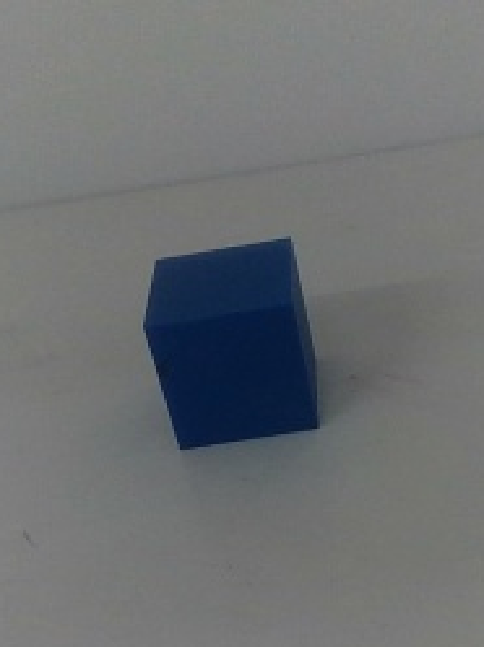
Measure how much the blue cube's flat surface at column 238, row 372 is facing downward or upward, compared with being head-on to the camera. 34 degrees downward
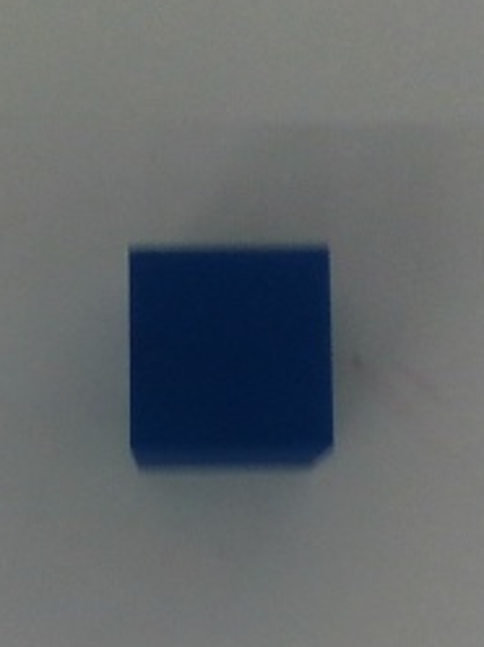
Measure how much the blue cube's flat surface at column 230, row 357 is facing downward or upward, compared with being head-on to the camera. 12 degrees upward
